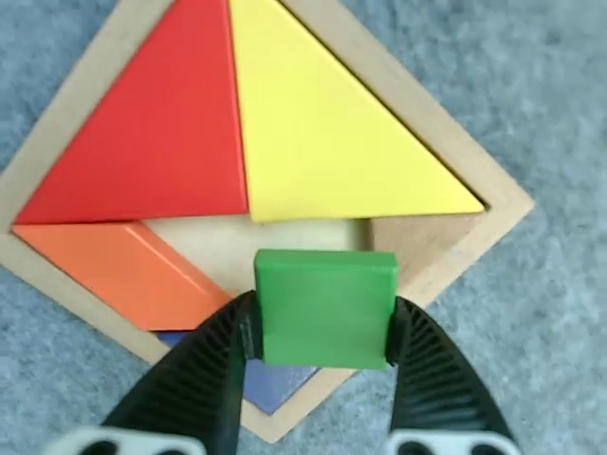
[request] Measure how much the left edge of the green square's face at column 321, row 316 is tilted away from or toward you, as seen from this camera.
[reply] 4 degrees away from me
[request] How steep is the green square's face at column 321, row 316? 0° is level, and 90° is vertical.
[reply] 8 degrees
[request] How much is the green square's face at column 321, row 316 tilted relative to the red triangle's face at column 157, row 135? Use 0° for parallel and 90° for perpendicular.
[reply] 9 degrees
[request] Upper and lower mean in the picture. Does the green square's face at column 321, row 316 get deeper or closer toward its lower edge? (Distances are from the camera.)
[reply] deeper
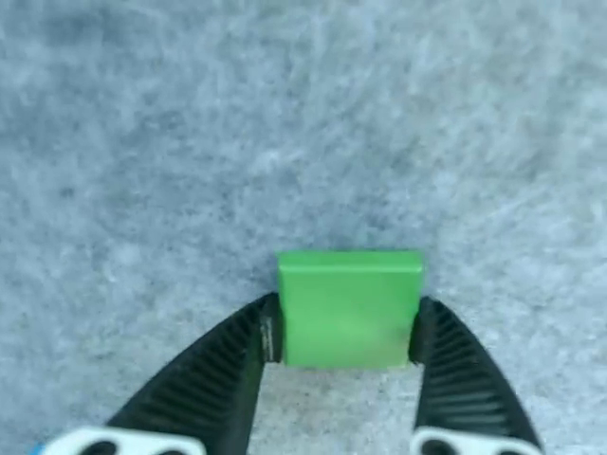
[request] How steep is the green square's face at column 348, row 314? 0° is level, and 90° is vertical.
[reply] 1 degree
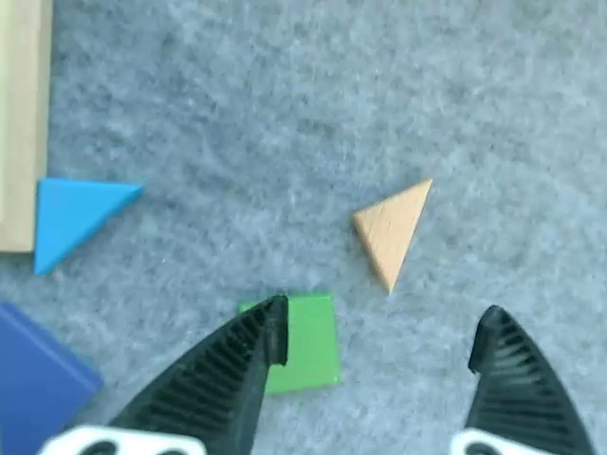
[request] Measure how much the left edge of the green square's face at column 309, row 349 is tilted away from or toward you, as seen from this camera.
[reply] 7 degrees toward me
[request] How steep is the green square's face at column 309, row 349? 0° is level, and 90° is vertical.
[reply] 1 degree
